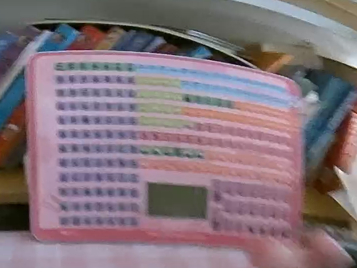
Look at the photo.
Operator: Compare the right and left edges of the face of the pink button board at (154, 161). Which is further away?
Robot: Right.
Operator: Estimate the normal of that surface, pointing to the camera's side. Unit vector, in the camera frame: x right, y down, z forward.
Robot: (0.25, -0.15, -0.96)
